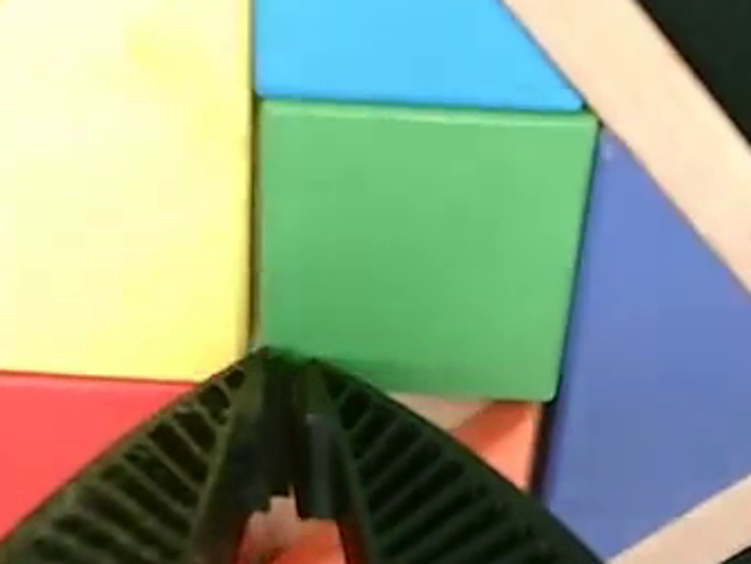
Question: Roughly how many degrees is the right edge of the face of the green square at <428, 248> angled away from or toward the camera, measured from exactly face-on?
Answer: away from the camera by 4 degrees

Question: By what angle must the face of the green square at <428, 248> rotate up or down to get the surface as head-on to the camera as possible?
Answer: turn it up by 27 degrees

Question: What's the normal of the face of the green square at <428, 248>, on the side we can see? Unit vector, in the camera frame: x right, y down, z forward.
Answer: (0.01, 0.48, -0.88)

